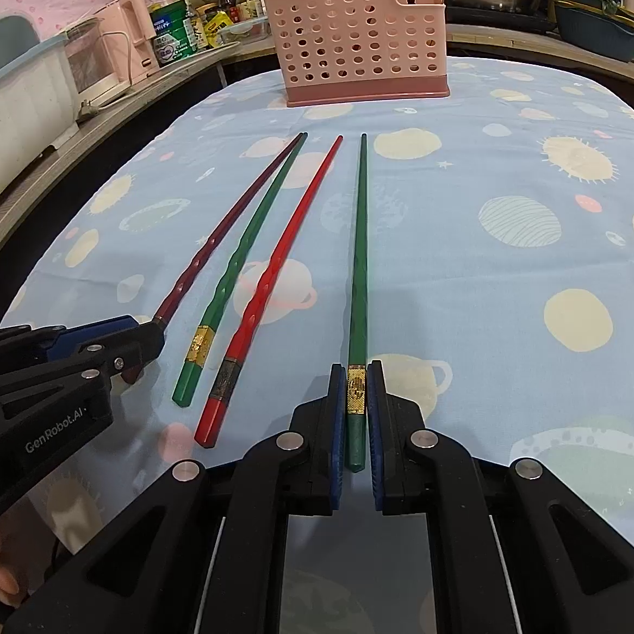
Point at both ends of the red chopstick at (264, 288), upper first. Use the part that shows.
(340, 135) and (202, 446)

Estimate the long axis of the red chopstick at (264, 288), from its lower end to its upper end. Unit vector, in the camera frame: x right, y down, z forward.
[0.26, -0.82, 0.51]

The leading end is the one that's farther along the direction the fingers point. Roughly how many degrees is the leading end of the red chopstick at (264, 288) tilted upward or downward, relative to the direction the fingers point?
Upward by 38°

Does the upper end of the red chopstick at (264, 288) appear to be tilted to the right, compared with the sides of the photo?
Yes

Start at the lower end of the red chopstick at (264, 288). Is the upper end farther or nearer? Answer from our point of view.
Farther

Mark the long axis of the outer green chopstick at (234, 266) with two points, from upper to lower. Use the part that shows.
(306, 132) and (179, 406)

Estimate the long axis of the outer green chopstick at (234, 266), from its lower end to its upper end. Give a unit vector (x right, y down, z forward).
[0.19, -0.82, 0.53]

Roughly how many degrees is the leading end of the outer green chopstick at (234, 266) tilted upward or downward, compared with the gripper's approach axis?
Upward by 37°

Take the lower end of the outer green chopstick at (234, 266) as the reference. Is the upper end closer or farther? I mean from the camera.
Farther

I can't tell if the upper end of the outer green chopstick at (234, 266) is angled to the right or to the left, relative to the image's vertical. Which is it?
To the right

